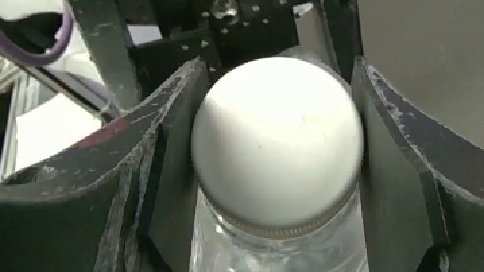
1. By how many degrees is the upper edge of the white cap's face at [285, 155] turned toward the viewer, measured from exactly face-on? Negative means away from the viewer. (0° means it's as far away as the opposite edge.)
-3
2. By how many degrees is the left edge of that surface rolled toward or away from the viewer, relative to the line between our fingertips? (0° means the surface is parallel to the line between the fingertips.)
0°
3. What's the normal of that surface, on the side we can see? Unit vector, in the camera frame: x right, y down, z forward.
[-0.08, -0.09, -0.99]
